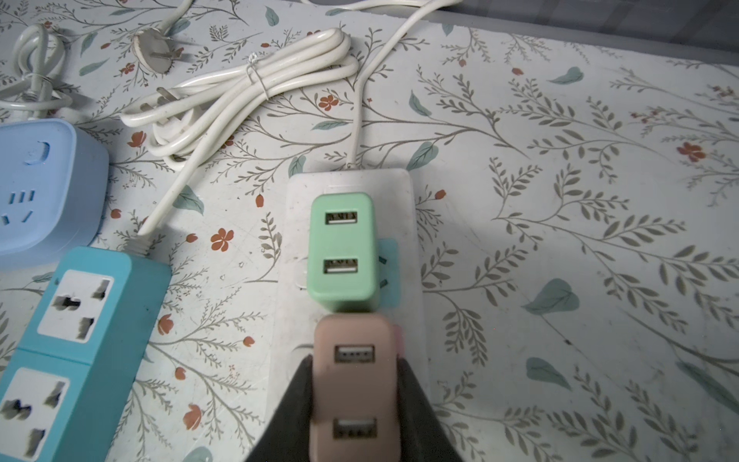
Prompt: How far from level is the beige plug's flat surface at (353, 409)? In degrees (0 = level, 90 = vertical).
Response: 6°

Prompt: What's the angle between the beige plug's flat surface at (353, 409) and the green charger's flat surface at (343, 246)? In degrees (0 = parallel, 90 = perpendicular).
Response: 6°

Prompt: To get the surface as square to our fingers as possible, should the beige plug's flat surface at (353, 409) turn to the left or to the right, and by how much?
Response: Turn it 4° right

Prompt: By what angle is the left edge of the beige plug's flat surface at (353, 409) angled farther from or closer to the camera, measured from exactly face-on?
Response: 3° farther

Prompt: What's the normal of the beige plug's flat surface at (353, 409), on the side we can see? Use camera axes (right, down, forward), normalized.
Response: [0.00, -0.24, -0.97]

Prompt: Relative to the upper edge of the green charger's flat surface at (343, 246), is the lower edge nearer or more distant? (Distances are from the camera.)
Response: Nearer

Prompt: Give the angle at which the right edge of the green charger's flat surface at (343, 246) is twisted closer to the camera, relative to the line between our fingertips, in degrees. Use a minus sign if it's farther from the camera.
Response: 5

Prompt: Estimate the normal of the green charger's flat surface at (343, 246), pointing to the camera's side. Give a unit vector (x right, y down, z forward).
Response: [-0.03, -0.33, -0.94]

